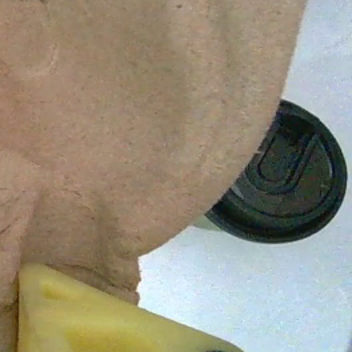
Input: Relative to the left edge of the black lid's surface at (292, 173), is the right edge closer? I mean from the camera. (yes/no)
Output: no
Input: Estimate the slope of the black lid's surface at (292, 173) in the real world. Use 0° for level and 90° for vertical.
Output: 7°
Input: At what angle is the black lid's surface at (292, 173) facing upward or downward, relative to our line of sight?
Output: up by 3°
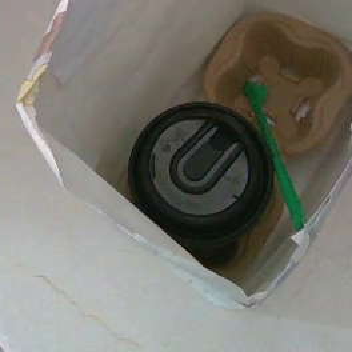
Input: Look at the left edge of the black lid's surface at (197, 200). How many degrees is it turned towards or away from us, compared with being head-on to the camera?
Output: away by 6°
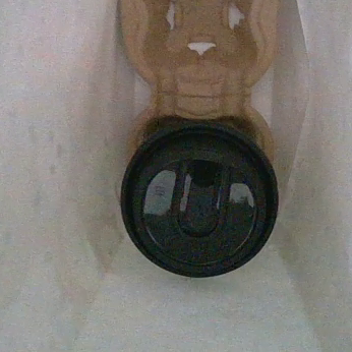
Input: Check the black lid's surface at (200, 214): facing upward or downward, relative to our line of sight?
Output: down
